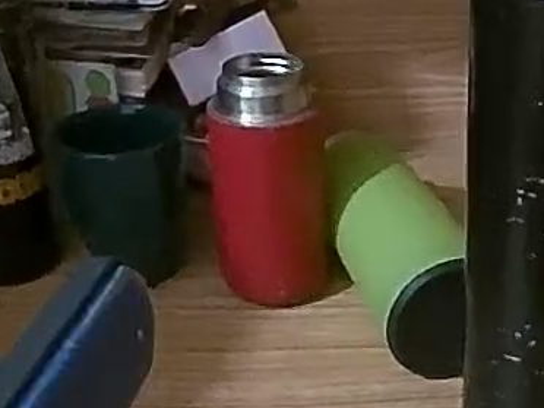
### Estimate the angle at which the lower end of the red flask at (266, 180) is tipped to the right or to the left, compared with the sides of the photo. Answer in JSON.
{"direction": "right", "degrees": 6}

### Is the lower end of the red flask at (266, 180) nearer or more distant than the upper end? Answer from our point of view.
more distant

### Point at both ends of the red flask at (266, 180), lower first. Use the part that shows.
(281, 307) and (255, 52)

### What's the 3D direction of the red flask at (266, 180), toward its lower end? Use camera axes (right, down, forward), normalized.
x=0.08, y=0.91, z=0.41

